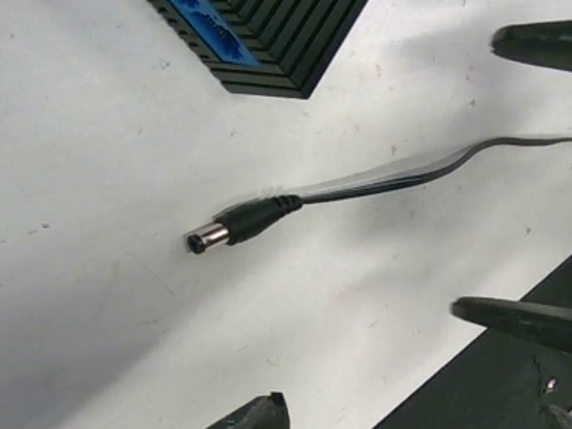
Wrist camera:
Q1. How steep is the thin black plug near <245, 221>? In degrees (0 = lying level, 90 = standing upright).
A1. 3 degrees

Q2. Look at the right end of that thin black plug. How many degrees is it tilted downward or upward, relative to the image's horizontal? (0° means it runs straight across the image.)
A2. Upward by 23 degrees

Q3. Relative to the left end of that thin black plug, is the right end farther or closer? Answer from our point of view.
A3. Farther

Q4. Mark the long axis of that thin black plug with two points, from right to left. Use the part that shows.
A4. <301, 197> and <187, 245>

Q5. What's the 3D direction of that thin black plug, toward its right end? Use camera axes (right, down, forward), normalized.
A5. x=0.76, y=-0.34, z=0.56

